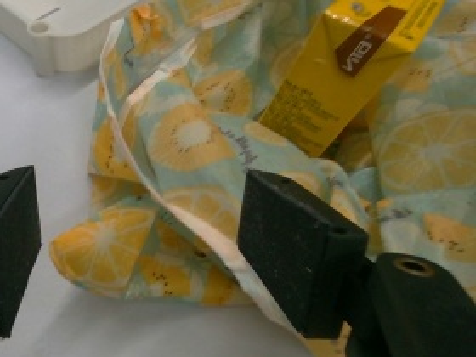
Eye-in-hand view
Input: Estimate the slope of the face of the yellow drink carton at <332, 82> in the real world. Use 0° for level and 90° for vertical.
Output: 86°.
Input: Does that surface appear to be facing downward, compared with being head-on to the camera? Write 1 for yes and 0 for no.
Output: 1
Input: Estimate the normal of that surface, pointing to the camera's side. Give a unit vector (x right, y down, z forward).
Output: (-0.44, 0.60, -0.67)
